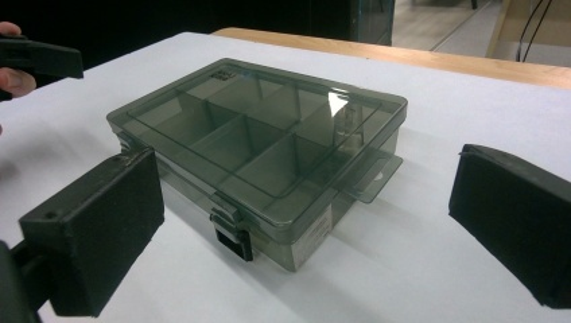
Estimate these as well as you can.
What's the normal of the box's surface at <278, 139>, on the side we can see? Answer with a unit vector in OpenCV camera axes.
x=-0.12, y=-0.78, z=-0.62
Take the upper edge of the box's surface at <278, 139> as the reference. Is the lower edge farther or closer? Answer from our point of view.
Closer
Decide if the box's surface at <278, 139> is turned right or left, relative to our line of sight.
Left
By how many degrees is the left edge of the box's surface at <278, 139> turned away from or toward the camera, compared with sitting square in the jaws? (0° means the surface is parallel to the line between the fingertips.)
Away from the camera by 7 degrees
